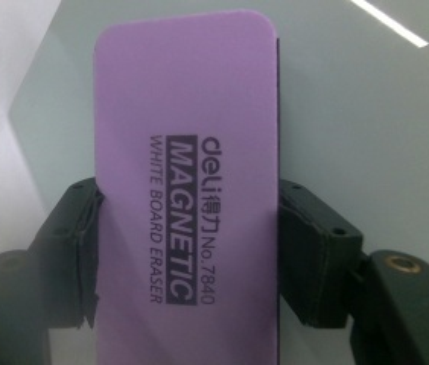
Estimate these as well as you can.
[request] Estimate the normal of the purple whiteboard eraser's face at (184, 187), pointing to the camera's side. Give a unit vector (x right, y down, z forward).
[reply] [-0.06, 0.01, -1.00]
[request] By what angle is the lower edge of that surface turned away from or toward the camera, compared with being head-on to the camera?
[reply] Away by 1°
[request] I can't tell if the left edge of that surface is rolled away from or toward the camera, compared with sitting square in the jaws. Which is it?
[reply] Away
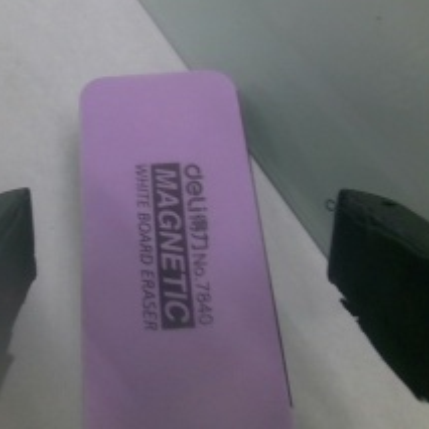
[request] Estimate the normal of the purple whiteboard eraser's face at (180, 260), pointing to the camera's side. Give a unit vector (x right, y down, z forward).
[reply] [0.14, -0.33, -0.93]
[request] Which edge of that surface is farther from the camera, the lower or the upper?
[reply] Upper
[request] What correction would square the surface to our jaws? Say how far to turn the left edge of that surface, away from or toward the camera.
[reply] Turn it toward the camera by 1°
